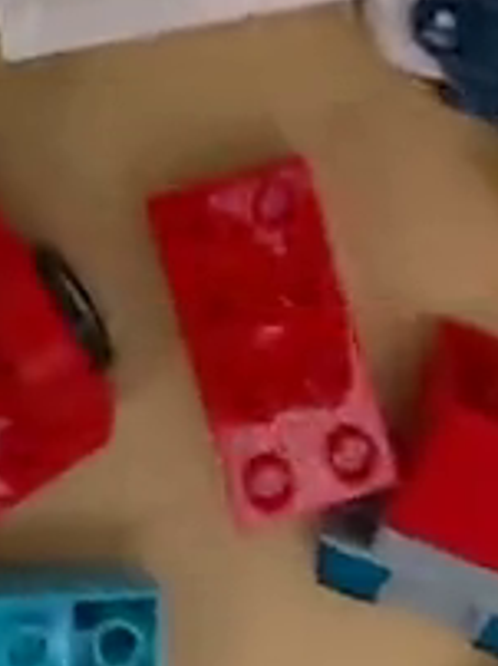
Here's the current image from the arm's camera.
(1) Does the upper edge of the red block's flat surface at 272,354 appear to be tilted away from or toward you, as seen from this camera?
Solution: toward me
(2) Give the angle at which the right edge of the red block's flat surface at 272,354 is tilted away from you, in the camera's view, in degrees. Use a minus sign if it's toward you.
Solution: 3
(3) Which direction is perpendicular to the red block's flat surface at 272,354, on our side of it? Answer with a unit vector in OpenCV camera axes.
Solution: x=0.04, y=0.18, z=-0.98
